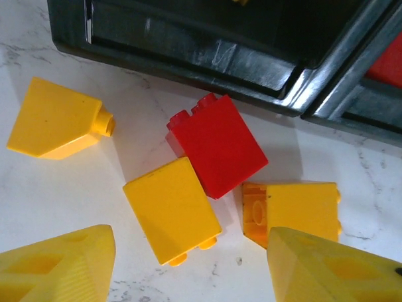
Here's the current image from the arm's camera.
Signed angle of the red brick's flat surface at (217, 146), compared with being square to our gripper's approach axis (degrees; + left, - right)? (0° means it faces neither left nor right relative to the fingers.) -12
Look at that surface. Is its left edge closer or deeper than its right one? closer
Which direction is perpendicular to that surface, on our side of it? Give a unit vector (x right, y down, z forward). x=0.21, y=-0.06, z=-0.98
